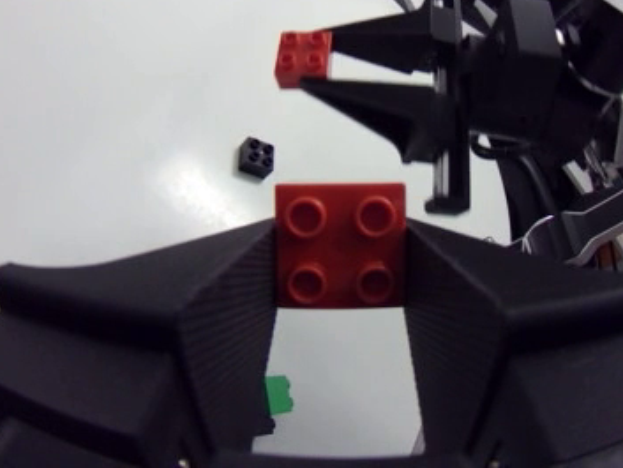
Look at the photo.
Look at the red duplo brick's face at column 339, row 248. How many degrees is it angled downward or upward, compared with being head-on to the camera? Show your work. Normal (right, down, forward): x=-0.08, y=0.12, z=-0.99
Result: Downward by 9 degrees.
